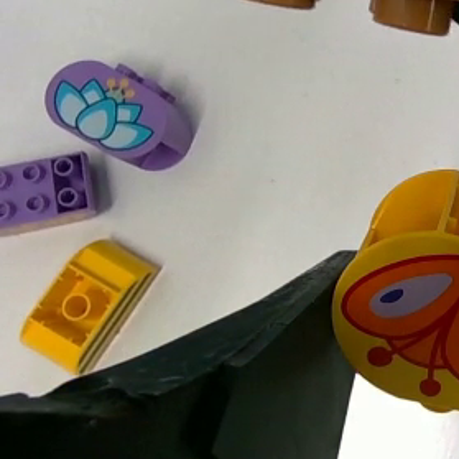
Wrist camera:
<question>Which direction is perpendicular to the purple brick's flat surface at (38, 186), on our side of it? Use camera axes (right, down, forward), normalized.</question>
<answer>(-0.30, -0.14, -0.94)</answer>
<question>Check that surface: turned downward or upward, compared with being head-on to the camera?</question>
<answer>up</answer>
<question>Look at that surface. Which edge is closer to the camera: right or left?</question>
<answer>the right edge</answer>
